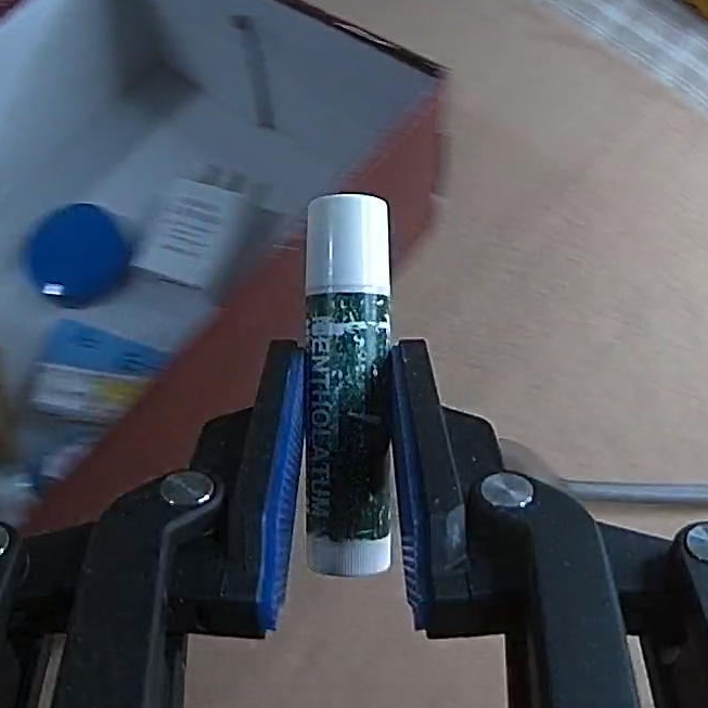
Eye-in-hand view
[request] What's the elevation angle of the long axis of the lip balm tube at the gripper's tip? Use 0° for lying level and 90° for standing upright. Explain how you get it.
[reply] Ends: upper [346, 194]; lower [350, 576]
Axis, lower to upper (right, down, forward): [-0.01, -1.00, 0.05]
Up: [-0.04, -0.33, -0.94]
Result: 16 degrees
